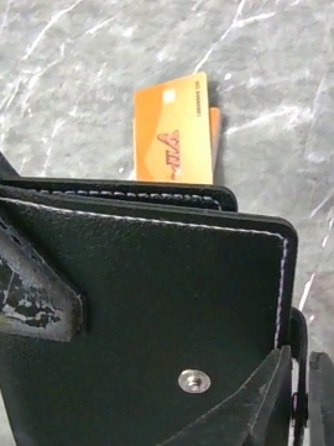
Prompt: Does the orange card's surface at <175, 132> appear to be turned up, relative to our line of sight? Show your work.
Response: Normal (right, down, forward): (-0.54, -0.23, -0.81)
Result: yes

